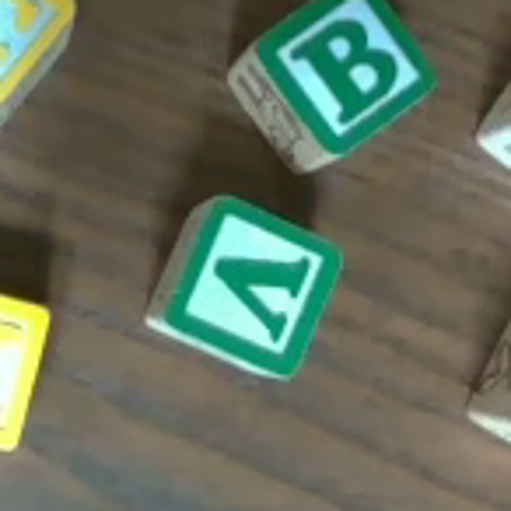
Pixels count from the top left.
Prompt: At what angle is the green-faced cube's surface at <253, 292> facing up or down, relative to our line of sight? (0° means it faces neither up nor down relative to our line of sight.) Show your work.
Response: Normal (right, down, forward): x=0.21, y=-0.05, z=-0.98
Result: up by 1°

